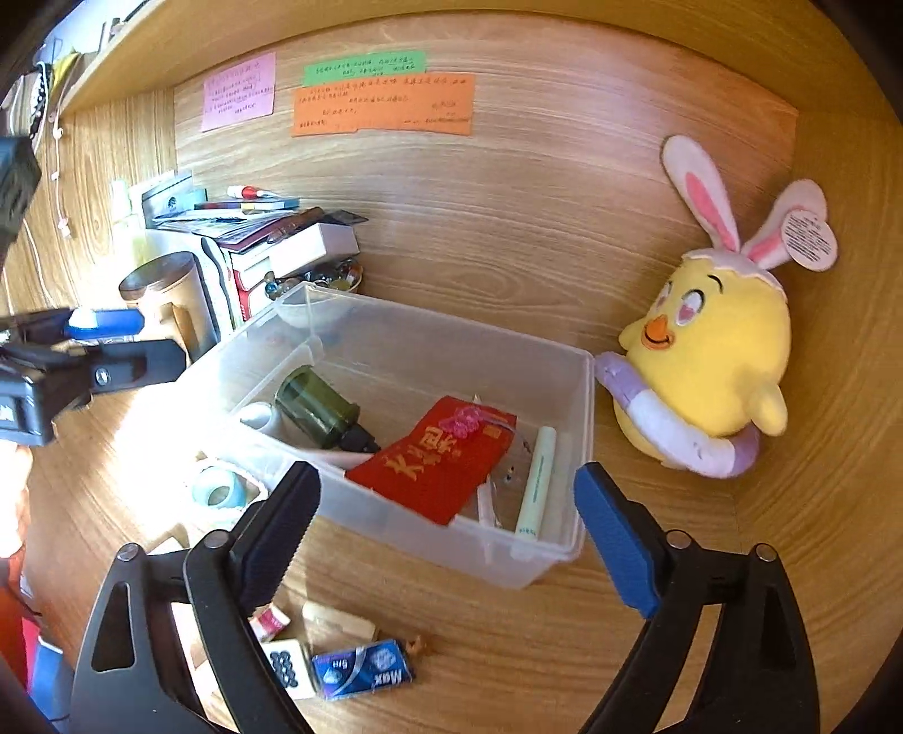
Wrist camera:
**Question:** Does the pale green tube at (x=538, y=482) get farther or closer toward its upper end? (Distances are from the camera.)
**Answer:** Farther

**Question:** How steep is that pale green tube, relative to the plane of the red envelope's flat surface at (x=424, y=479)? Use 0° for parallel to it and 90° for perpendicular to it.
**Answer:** 24°

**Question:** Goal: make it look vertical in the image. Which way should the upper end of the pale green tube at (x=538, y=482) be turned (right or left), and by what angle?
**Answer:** Turn it 12° left

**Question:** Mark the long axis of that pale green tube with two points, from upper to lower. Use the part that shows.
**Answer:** (x=549, y=426) and (x=525, y=537)

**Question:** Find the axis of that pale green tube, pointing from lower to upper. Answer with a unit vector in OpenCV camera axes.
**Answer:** [0.32, -0.58, 0.75]

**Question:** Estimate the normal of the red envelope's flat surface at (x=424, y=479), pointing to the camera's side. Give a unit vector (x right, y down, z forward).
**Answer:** [0.22, -0.94, -0.27]

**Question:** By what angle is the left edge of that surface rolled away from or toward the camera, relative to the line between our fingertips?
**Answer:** 12° toward the camera

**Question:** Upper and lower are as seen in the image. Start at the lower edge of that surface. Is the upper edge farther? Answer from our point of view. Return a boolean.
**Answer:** True

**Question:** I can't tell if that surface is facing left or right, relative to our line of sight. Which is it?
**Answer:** Right

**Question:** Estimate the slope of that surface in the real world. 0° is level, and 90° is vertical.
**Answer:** 25°

